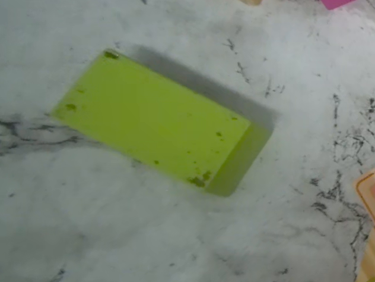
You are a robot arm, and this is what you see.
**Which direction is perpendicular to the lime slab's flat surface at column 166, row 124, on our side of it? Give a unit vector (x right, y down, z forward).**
x=-0.55, y=-0.25, z=-0.80

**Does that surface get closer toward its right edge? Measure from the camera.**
Yes.

